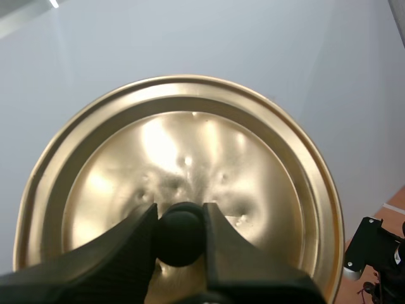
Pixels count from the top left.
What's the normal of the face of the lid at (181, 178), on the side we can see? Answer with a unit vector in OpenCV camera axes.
[-0.02, -0.11, -0.99]

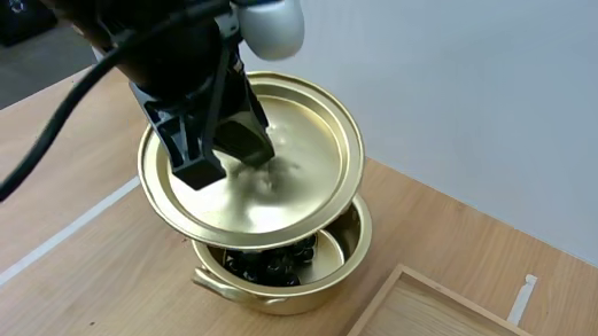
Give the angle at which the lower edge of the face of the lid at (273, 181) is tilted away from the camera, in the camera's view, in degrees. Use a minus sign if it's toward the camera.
-35

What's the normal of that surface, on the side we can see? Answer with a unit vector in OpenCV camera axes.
[0.01, -0.60, -0.80]

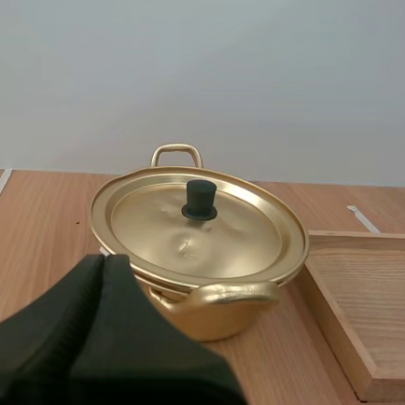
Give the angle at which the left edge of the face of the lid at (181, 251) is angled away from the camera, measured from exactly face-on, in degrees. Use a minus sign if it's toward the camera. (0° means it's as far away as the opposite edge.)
-10

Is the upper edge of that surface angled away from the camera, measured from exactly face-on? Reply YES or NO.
YES

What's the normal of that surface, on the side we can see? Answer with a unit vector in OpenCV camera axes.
[0.14, -0.85, -0.51]

